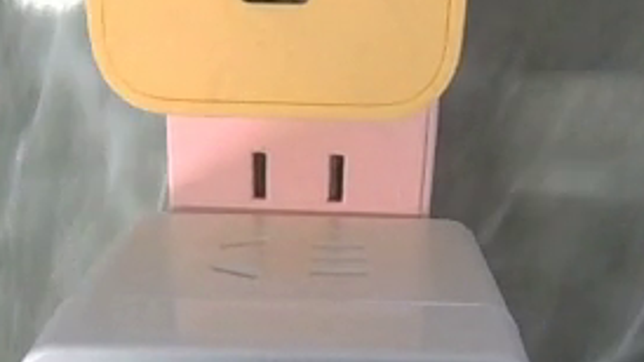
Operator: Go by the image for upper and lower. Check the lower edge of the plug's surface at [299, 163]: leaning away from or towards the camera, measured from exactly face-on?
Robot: away
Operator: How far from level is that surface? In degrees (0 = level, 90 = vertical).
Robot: 8°
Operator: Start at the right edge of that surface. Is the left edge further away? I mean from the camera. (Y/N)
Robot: Y
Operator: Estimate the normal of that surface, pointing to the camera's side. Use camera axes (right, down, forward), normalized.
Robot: [-0.27, 0.32, -0.91]
